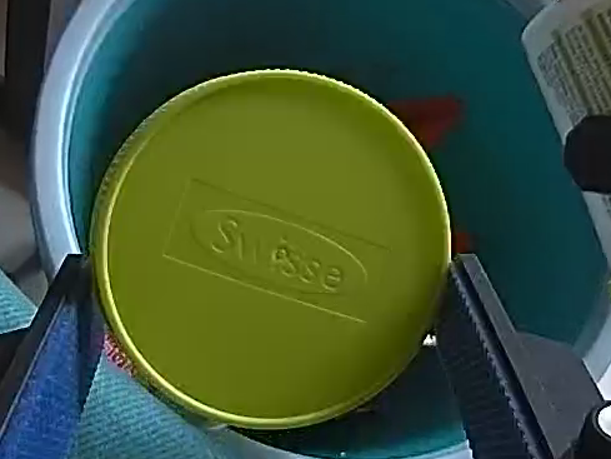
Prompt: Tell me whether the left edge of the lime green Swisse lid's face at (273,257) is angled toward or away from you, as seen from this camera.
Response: toward me

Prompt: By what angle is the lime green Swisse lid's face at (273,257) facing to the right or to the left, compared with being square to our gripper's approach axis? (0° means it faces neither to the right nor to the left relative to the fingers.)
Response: to the right by 11 degrees

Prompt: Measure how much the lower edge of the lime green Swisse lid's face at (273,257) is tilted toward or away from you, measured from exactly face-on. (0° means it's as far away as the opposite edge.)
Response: away from me by 2 degrees

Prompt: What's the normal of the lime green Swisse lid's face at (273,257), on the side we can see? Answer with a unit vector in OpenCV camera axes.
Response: x=0.24, y=0.00, z=-0.97

